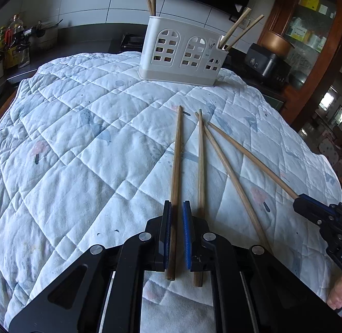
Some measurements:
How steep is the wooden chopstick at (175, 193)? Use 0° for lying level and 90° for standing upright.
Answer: 1 deg.
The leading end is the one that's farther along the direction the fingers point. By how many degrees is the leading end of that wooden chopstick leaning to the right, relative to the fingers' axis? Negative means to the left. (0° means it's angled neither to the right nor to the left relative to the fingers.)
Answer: 3
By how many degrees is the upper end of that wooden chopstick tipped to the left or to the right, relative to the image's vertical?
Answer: 3 deg right.
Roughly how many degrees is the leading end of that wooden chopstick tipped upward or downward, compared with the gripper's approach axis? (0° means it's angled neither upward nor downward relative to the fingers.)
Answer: 36 deg up.
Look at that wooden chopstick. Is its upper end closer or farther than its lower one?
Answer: Farther.
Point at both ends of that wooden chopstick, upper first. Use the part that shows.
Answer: (179, 105) and (171, 280)
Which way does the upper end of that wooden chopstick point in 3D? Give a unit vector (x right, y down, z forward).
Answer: x=0.06, y=-0.79, z=0.61
